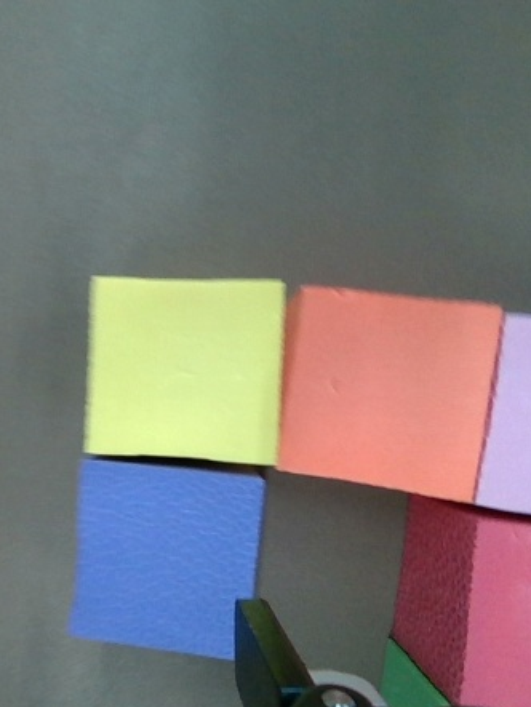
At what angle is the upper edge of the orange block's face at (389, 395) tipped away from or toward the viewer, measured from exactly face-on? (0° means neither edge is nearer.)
0°.
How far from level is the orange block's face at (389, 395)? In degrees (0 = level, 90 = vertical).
2°.
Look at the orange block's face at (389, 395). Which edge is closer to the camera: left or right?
The left edge.
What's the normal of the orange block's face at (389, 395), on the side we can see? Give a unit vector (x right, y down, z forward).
(0.10, -0.07, -0.99)
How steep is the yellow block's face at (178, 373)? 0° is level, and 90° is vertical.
1°.
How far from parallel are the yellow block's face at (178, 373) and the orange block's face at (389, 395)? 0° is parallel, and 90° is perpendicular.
1°.
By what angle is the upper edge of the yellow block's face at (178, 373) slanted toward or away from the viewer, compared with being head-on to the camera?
3° away from the viewer.
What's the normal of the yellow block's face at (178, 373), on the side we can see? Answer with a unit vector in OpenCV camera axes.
(0.11, -0.08, -0.99)
